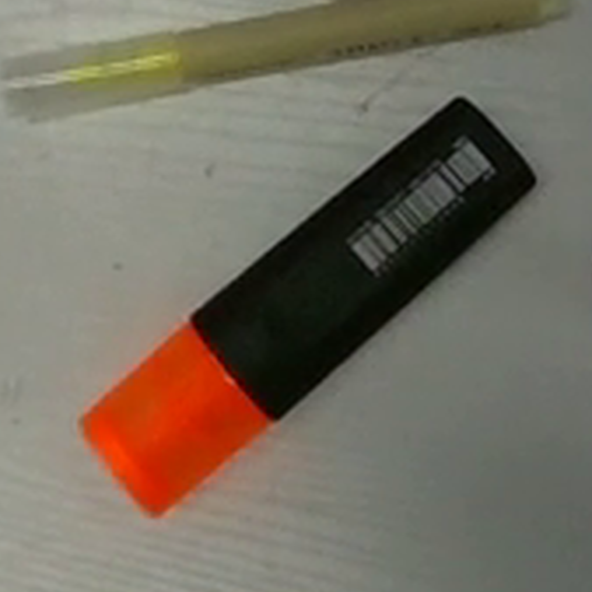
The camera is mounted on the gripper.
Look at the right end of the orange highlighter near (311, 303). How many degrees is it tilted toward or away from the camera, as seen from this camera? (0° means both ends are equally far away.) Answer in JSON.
{"direction": "toward", "degrees": 5}

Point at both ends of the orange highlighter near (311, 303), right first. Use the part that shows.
(501, 135) and (115, 475)

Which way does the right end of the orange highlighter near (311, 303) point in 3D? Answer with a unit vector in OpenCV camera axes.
x=0.75, y=-0.65, z=-0.09

